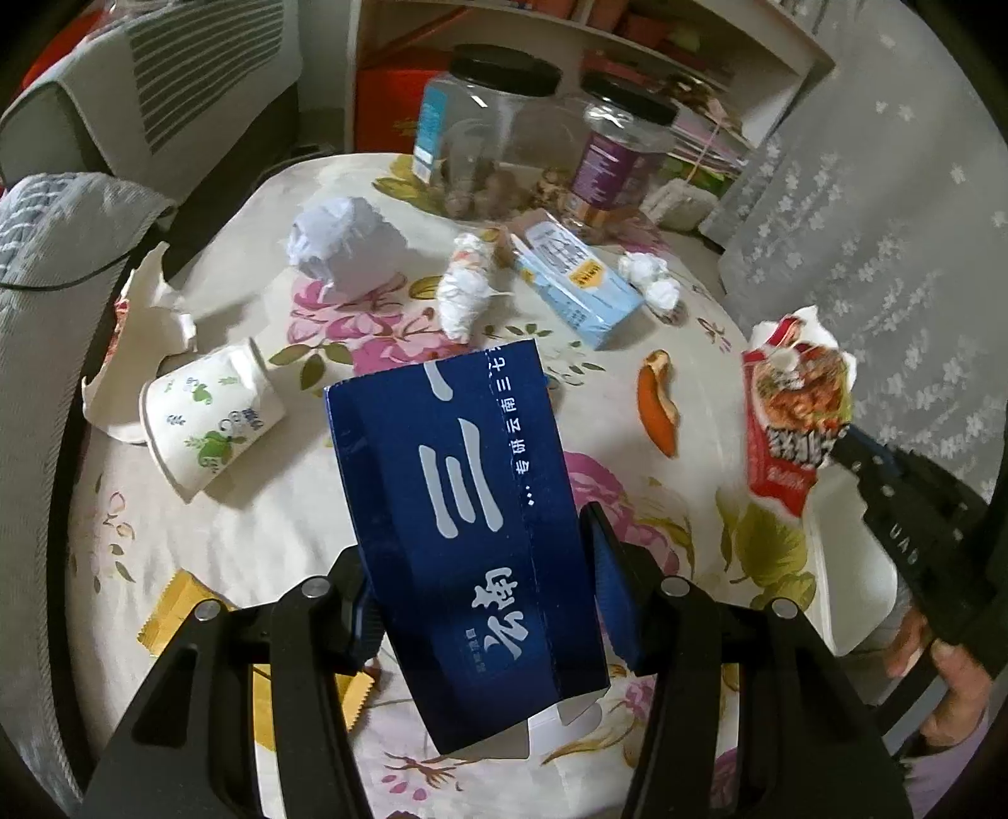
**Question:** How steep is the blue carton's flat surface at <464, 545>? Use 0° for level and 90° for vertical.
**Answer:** 19 degrees.

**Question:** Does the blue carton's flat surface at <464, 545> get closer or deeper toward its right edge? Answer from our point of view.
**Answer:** Deeper.

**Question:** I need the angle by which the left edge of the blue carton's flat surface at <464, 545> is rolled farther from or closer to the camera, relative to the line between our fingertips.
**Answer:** 15 degrees closer to the camera.

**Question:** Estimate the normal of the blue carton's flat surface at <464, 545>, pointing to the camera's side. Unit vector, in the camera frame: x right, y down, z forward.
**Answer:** x=0.29, y=-0.15, z=-0.95

